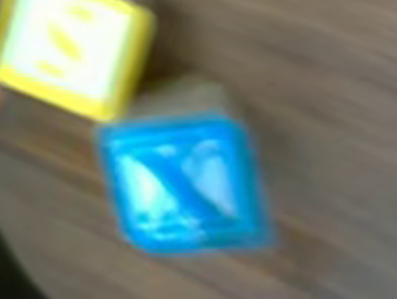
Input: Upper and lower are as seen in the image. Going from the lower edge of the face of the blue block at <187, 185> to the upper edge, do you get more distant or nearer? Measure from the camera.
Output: Nearer
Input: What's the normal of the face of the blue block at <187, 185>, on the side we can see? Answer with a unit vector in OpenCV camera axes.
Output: (0.04, 0.38, -0.93)
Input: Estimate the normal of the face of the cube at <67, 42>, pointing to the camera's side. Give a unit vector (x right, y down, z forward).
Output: (0.01, 0.36, -0.93)
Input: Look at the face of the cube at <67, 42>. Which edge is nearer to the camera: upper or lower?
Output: The upper edge
